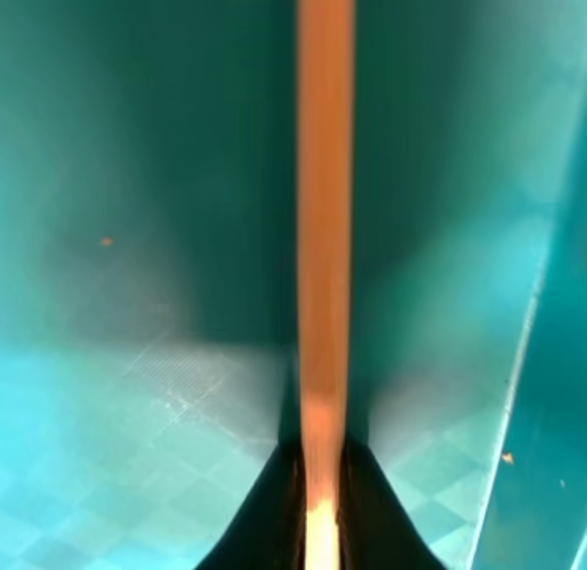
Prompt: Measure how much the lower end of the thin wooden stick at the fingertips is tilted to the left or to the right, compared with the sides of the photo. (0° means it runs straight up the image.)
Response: 1 degree to the left

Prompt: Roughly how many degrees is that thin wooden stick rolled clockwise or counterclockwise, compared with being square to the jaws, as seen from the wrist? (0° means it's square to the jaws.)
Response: 0 degrees

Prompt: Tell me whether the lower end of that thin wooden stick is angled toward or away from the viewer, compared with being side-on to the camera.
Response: away from the viewer

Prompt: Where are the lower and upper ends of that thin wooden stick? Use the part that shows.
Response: column 321, row 569 and column 328, row 0

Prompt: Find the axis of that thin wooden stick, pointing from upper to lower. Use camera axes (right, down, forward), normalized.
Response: [0.02, 0.90, 0.43]

